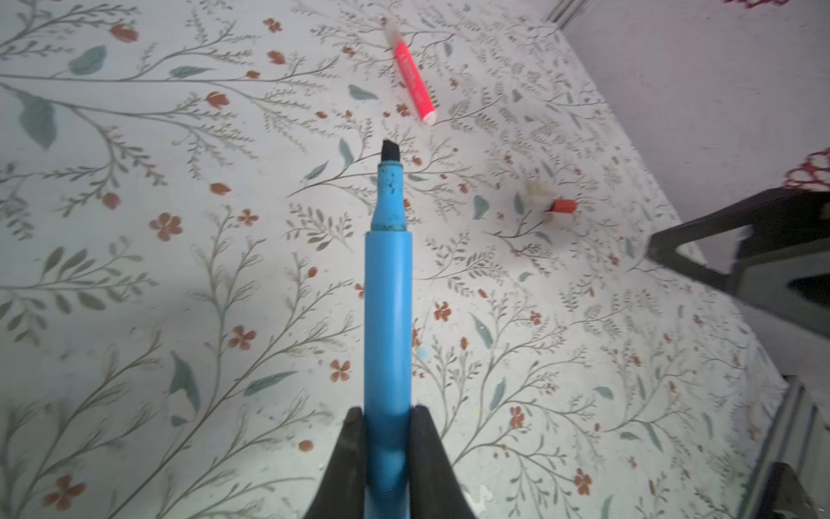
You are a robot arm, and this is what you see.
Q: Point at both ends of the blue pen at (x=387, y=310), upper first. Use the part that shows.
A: (x=389, y=140) and (x=384, y=518)
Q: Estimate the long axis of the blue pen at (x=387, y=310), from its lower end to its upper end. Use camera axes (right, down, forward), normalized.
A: (0.01, -1.00, 0.04)
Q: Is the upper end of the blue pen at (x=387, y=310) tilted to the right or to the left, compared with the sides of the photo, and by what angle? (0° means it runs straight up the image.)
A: 1° to the right
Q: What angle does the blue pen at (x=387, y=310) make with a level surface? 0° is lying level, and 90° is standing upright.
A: 20°
